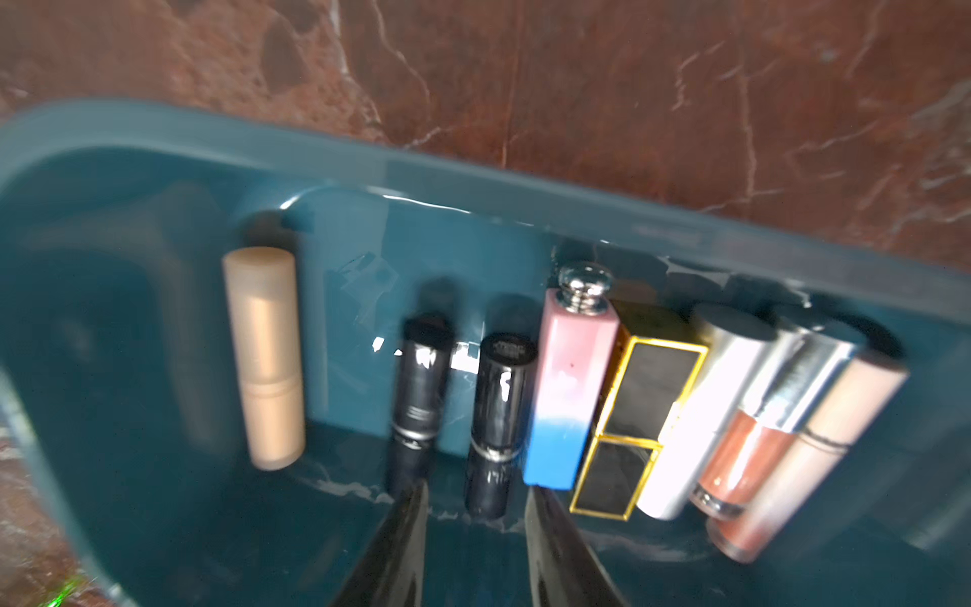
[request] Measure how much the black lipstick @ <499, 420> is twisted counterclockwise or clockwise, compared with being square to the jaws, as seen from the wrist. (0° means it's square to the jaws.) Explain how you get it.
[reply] Ends: upper <515, 333>; lower <480, 520>
Axis, lower to upper (right, down, forward): (0.14, -0.91, -0.40)
Fingers: (-0.02, -0.44, 0.90)
Result: clockwise by 7 degrees
